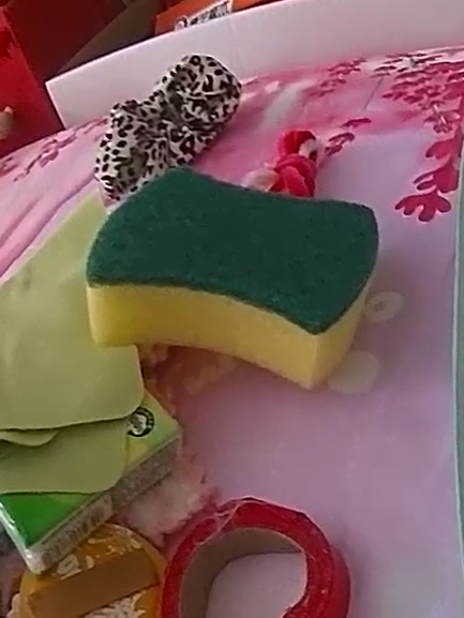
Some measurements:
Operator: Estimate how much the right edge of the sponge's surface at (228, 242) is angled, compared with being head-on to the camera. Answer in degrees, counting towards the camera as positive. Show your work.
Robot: Normal (right, down, forward): (0.01, -0.77, -0.64)
Result: -3
